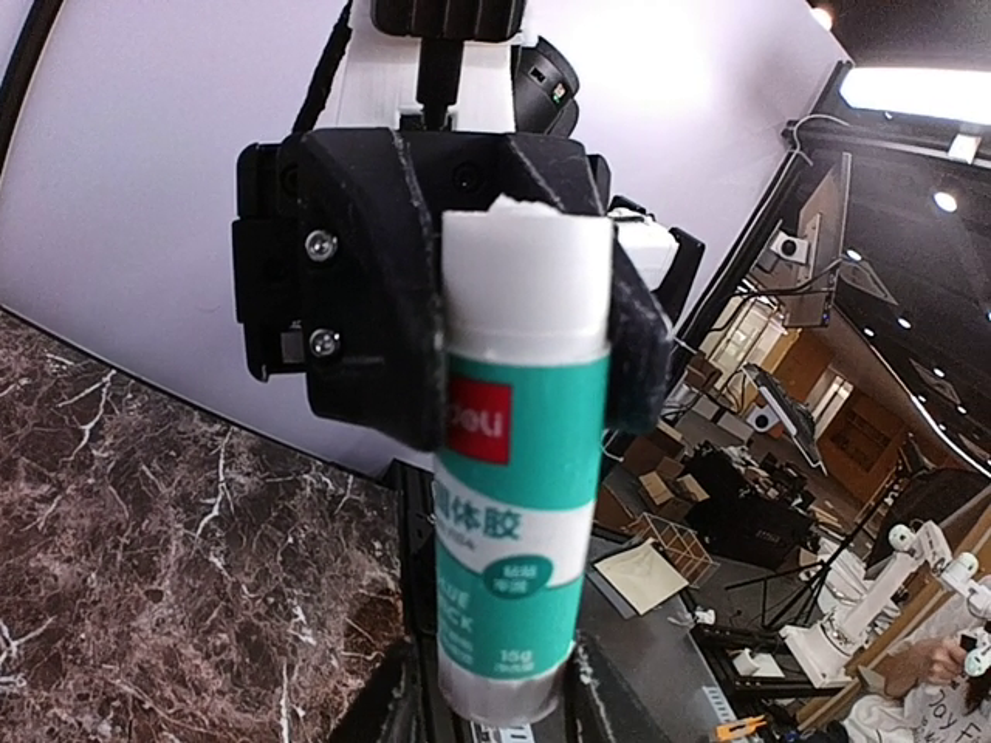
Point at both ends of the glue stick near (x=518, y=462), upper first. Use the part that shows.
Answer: (x=529, y=198) and (x=501, y=727)
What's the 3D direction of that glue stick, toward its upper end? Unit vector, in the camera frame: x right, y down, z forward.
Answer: x=0.03, y=-0.96, z=-0.28
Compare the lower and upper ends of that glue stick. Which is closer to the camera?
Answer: upper
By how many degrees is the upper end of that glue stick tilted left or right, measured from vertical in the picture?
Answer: right by 3°
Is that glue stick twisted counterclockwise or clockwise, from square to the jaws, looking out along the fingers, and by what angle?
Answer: clockwise by 3°
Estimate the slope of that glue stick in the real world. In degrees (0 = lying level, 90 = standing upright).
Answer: 61°
